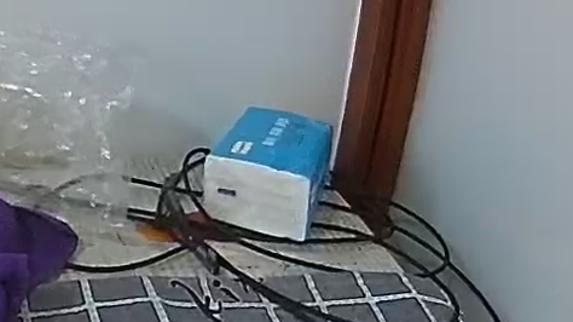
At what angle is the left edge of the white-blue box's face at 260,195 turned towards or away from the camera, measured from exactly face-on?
13 degrees away
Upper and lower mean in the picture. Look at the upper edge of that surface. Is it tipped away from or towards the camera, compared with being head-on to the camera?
towards
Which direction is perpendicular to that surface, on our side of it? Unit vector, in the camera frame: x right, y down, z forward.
(-0.19, 0.27, -0.94)
